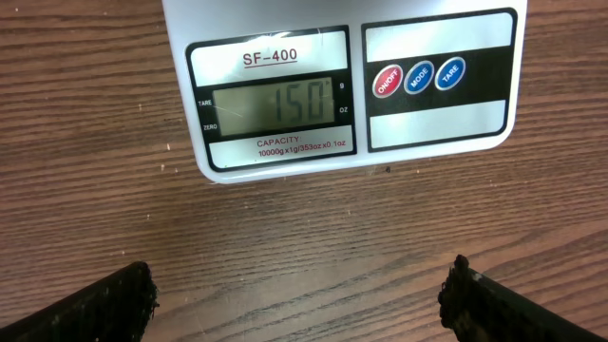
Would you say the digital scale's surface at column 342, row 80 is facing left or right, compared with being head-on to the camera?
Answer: Right.
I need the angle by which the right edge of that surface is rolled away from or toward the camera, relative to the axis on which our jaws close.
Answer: 5° away from the camera.
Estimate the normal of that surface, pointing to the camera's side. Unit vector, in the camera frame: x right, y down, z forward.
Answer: x=0.07, y=0.30, z=-0.95
